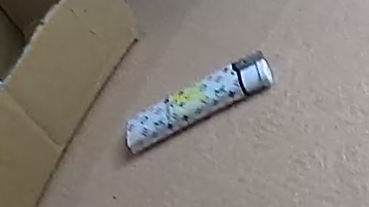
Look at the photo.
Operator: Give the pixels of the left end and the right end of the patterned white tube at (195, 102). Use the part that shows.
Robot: (124, 141) and (269, 66)
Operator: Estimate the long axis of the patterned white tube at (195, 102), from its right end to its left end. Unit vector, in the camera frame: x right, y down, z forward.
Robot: [-0.87, 0.41, 0.27]
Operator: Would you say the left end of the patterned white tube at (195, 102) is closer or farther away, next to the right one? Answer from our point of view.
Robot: Farther away.
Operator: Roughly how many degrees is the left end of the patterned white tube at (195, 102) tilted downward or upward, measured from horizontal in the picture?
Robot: 27° down.
